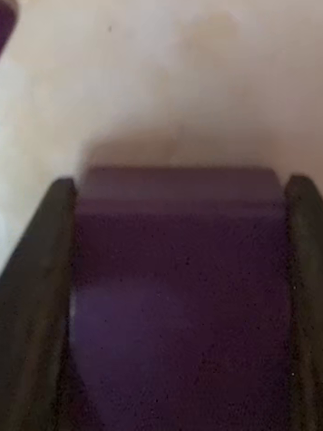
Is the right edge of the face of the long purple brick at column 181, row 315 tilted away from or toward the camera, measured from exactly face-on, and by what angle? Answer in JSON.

{"direction": "away", "degrees": 2}

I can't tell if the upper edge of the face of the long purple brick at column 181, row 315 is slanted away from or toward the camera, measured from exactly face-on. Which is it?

Toward

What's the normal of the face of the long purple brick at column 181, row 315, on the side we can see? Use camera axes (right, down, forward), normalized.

x=0.01, y=0.31, z=-0.95

